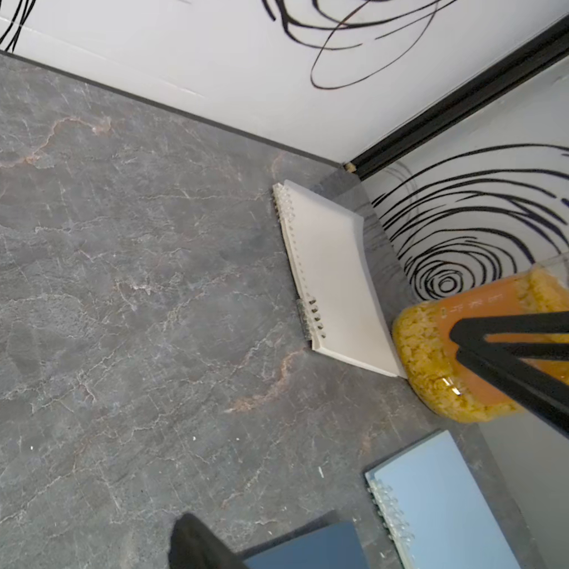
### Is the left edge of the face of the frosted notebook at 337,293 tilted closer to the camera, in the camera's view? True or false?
true

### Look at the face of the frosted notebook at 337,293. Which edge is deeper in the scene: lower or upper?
upper

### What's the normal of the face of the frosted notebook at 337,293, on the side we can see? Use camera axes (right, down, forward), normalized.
[0.79, -0.39, -0.47]

